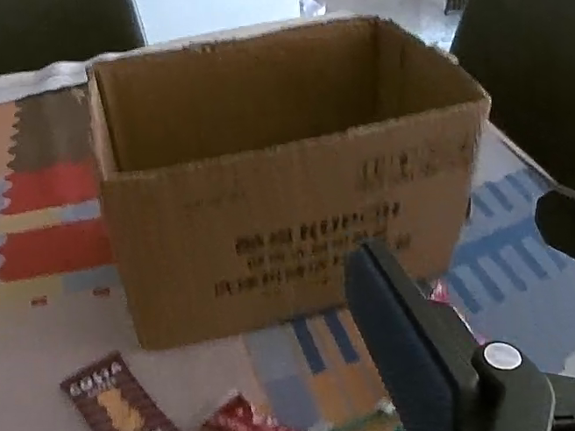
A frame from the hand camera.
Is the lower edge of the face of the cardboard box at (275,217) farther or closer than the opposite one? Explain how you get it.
Normal (right, down, forward): (0.30, 0.65, -0.70)
Result: farther

